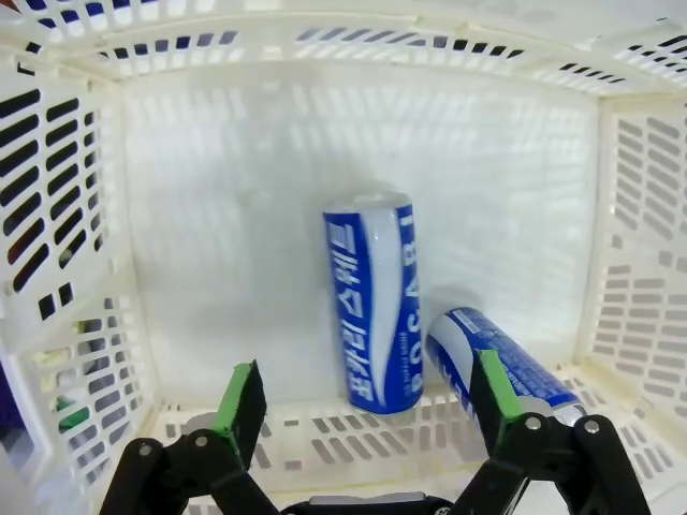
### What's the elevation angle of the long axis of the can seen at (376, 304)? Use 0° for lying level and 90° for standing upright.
0°

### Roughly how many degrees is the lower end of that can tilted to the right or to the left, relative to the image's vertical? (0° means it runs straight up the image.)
6° right

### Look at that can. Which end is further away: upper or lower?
lower

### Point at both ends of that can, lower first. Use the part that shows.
(387, 413) and (363, 194)

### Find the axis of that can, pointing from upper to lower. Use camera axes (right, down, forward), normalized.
x=0.13, y=0.96, z=0.26

